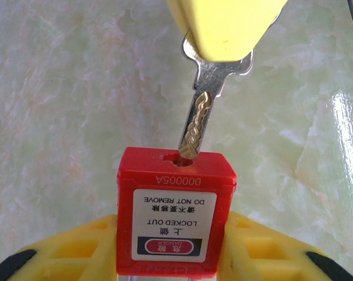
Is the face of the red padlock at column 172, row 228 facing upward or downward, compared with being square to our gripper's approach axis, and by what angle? up by 7°
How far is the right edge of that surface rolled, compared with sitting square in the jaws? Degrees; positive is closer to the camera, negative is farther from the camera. -3
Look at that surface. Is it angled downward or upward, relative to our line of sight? down
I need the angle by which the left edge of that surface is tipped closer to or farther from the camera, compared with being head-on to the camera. closer by 5°
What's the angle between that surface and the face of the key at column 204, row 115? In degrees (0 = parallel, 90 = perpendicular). 14°
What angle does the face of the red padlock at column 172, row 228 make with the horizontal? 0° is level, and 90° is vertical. 44°
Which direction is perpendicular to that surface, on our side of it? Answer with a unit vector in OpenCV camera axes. [0.08, 0.37, -0.93]
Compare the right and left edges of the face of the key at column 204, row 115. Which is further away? right
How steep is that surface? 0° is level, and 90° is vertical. 34°
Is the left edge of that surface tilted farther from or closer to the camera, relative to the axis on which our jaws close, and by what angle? closer by 3°
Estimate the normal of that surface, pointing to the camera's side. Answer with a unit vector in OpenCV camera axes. [0.08, 0.13, -0.99]
